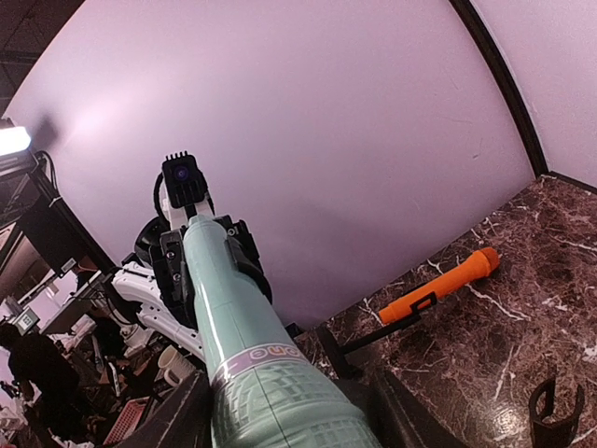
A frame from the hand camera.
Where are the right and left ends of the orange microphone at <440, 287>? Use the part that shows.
<497, 253> and <381, 318>
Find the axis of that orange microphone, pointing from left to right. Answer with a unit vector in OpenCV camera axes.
x=0.91, y=-0.42, z=-0.01
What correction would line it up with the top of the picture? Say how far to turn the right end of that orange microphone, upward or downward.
turn it down by 29°
